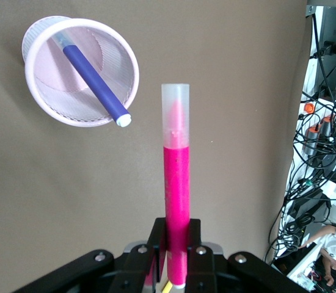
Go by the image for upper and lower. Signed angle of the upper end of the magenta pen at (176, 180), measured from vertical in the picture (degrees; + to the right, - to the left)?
-1
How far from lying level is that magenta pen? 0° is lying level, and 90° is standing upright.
16°
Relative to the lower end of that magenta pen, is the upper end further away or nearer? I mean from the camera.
Nearer
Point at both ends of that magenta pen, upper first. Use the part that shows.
(175, 83) and (177, 288)
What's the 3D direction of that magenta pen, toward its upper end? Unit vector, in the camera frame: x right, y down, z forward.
[-0.02, -0.97, -0.22]
